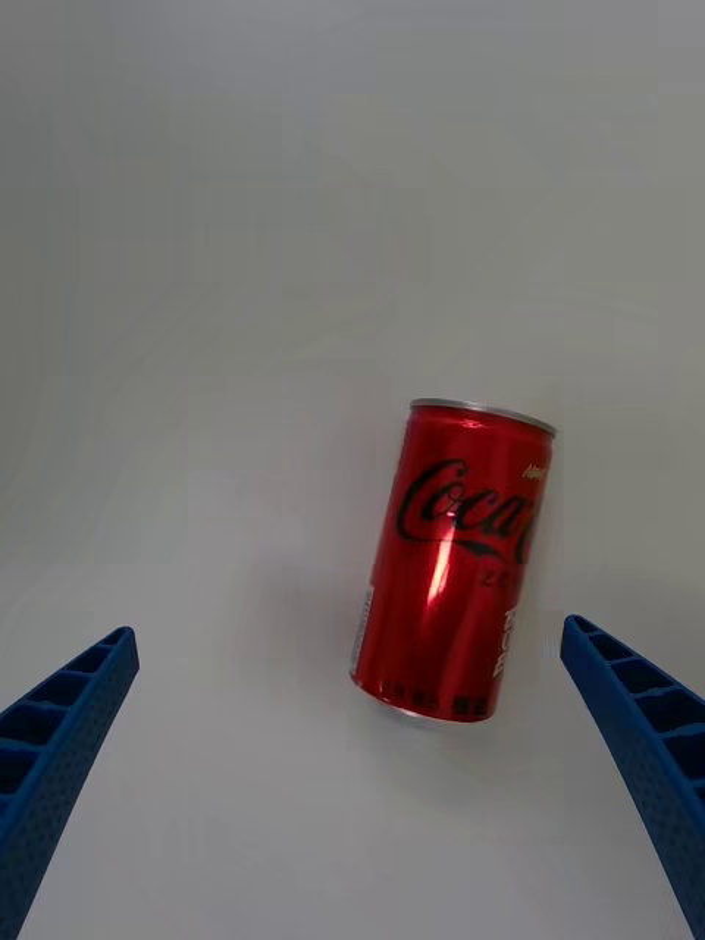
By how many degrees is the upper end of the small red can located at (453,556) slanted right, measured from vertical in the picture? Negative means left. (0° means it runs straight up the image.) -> 11
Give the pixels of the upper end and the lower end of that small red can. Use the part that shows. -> (480,405) and (423,716)
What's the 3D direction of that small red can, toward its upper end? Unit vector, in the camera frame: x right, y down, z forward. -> (0.19, -0.98, 0.03)
